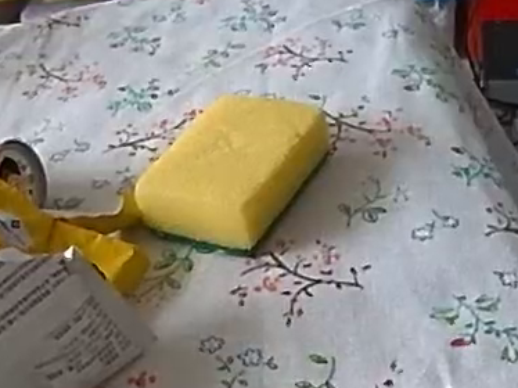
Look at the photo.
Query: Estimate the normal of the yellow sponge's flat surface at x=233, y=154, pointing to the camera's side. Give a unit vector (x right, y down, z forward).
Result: x=-0.14, y=-0.77, z=-0.62
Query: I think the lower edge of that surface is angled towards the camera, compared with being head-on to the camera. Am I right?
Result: yes
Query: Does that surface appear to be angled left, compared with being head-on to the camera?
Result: yes
